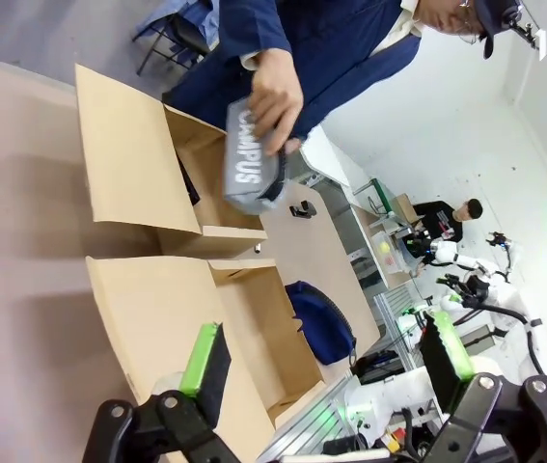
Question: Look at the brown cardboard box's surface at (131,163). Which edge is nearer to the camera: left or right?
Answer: The left edge

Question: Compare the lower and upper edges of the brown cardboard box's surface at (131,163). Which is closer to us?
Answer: The lower edge

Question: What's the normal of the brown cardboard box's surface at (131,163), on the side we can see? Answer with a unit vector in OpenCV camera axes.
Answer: [0.85, -0.43, -0.29]

